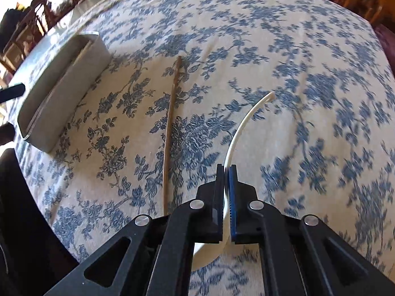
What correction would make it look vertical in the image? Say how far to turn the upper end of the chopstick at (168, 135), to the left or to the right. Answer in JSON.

{"turn": "left", "degrees": 5}

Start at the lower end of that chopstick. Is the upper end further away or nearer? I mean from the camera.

Further away.

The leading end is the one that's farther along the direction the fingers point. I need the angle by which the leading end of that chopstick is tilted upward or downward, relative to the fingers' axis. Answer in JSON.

{"direction": "up", "degrees": 48}

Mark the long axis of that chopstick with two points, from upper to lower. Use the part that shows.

(179, 55) and (165, 214)

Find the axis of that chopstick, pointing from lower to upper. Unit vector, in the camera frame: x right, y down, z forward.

(0.01, -0.94, 0.35)

